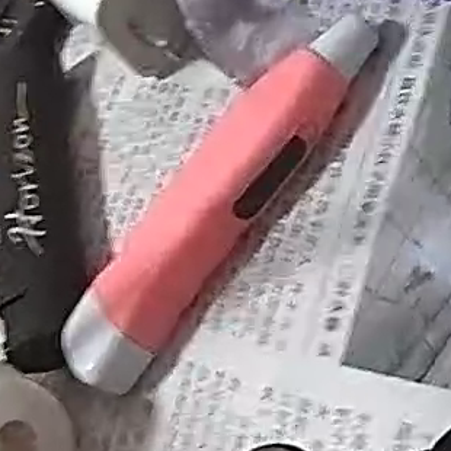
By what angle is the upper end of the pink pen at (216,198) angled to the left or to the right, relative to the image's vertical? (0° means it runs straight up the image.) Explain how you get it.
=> Ends: upper (365,20); lower (84,385)
Result: right by 38°
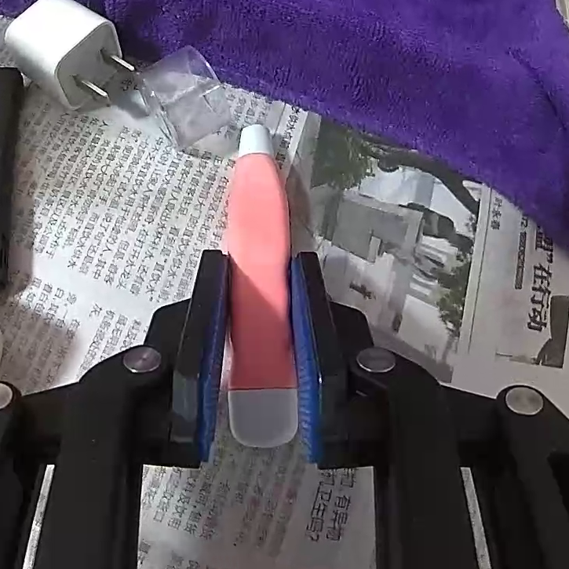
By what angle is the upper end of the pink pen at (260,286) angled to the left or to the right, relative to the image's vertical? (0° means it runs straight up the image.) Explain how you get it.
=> Ends: upper (256,125); lower (265,447)
Result: left by 2°
